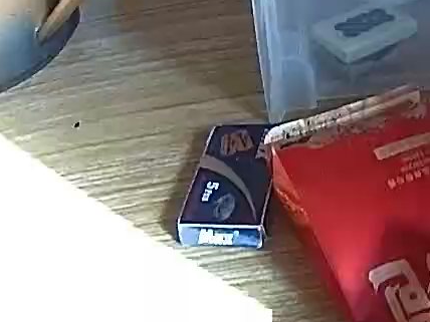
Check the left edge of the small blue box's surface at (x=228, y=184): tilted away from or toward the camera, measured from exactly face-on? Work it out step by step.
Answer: Normal (right, down, forward): (-0.21, -0.74, -0.63)
Result: away
